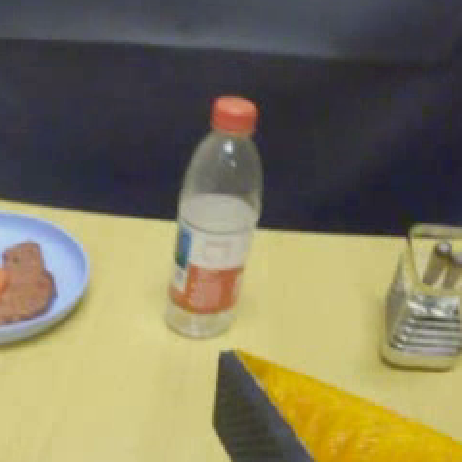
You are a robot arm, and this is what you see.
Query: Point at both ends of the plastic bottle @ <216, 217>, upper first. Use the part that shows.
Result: <234, 96> and <193, 336>
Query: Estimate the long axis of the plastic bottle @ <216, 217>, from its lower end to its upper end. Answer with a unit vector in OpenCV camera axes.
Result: (0.13, -0.90, -0.42)
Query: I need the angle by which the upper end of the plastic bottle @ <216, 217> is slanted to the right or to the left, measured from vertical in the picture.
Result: 10° right
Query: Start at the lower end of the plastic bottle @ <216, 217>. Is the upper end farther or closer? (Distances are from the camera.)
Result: Closer
